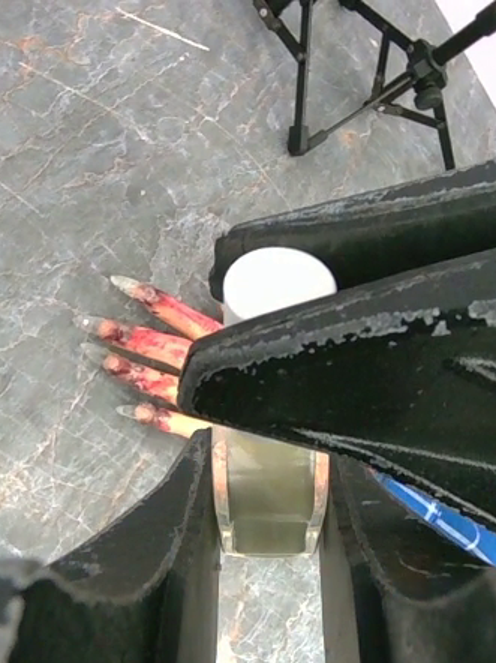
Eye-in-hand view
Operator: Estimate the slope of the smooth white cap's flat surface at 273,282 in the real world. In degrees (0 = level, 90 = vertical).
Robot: 48°
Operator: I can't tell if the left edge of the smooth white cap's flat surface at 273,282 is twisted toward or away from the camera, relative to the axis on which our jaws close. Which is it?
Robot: Away
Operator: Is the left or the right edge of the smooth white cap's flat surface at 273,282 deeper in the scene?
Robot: The left edge
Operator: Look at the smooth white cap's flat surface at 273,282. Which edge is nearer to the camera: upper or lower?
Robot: The lower edge
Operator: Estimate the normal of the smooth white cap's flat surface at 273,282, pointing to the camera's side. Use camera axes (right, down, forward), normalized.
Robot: x=-0.21, y=-0.50, z=-0.84
